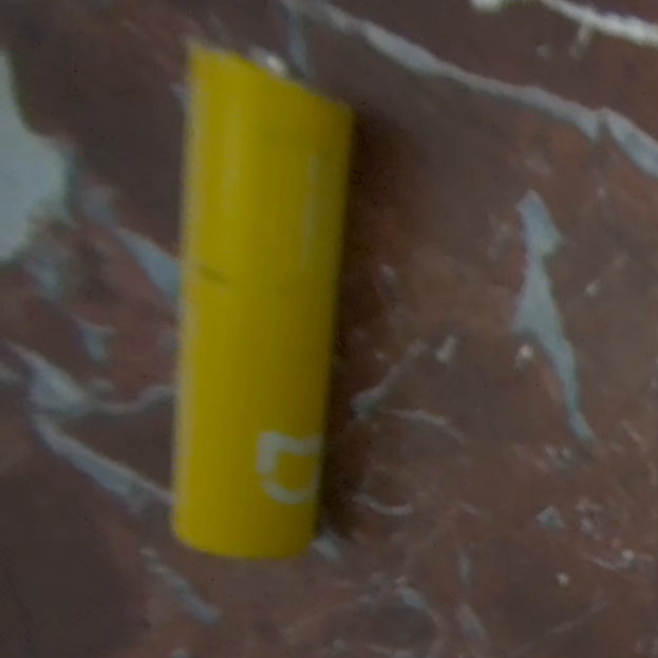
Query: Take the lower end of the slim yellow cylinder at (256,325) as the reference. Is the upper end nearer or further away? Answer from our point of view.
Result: nearer
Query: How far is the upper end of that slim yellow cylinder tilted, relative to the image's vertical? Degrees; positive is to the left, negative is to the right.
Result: -3
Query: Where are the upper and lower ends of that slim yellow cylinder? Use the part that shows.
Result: (267,69) and (246,557)
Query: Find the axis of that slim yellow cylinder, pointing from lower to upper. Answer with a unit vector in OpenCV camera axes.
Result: [0.17, -0.97, -0.16]
